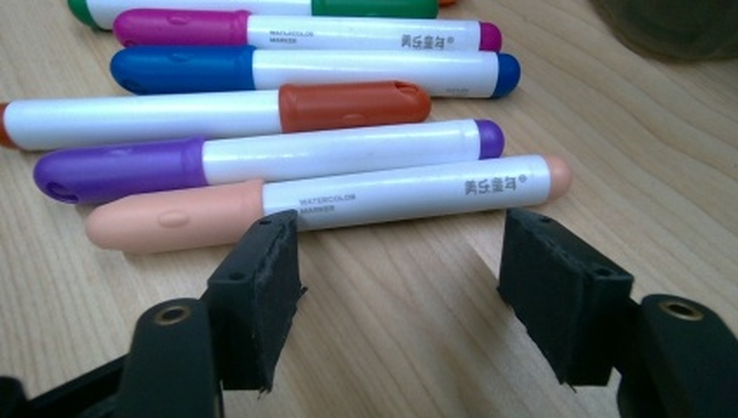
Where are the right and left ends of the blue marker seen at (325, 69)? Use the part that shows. (520, 73) and (109, 66)
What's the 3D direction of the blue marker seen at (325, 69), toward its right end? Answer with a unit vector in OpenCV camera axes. (1.00, 0.00, 0.06)
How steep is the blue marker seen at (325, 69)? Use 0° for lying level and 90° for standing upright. 1°.
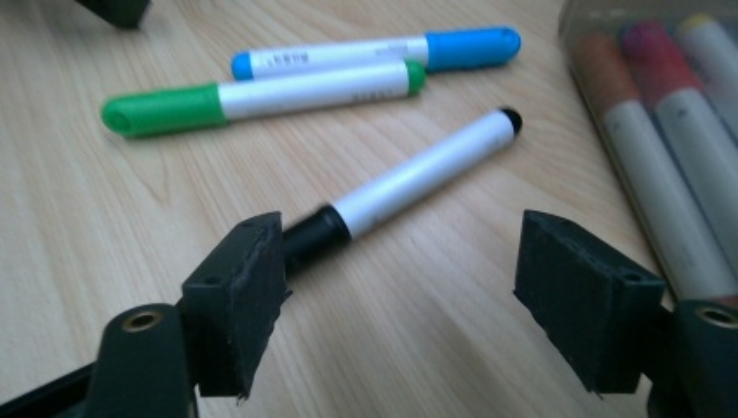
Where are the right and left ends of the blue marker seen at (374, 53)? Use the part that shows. (521, 43) and (230, 64)
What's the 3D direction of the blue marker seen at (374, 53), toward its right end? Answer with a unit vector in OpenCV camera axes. (0.99, -0.12, 0.12)
